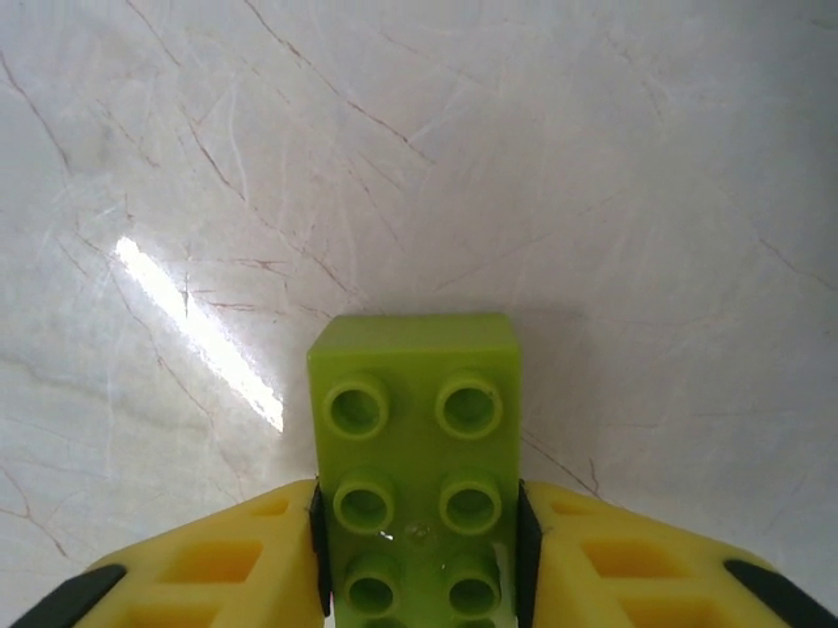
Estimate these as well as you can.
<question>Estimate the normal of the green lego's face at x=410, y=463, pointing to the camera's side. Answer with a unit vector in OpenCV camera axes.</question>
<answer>x=-0.03, y=0.24, z=-0.97</answer>
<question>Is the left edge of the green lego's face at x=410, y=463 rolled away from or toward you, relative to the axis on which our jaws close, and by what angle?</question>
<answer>away by 2 degrees</answer>
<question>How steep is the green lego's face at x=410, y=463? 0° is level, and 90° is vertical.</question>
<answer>2 degrees</answer>
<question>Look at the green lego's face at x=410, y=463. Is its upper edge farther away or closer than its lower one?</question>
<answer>closer</answer>
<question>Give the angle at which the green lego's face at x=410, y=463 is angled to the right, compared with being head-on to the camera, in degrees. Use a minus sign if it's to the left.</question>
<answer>-3</answer>
